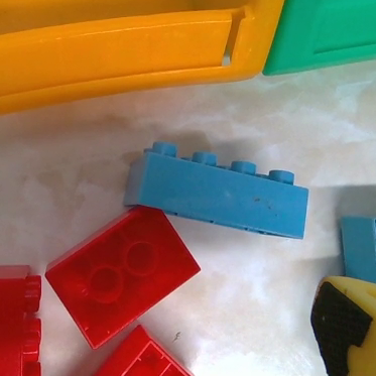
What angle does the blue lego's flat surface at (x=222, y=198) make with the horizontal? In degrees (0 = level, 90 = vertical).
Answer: 0°
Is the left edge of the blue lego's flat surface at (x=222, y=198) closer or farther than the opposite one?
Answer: closer
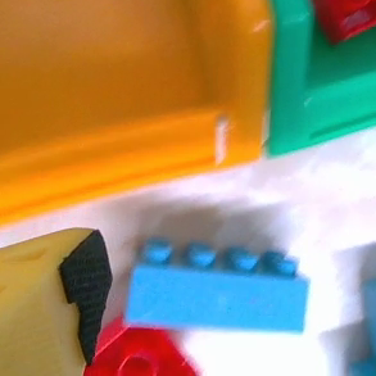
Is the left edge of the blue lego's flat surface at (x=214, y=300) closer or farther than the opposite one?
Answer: closer
